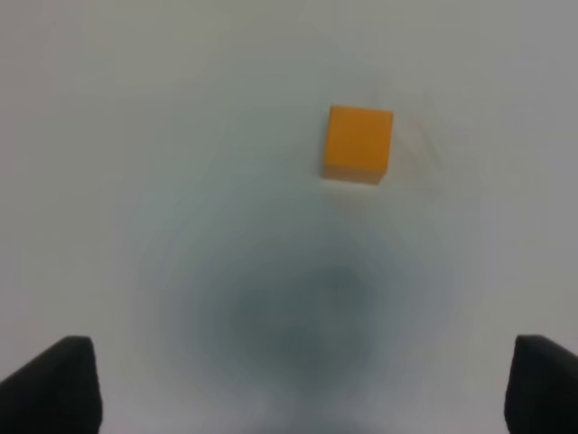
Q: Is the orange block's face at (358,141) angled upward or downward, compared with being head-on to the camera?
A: Up.
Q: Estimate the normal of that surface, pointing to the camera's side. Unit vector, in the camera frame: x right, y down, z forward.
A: [-0.11, -0.11, -0.99]
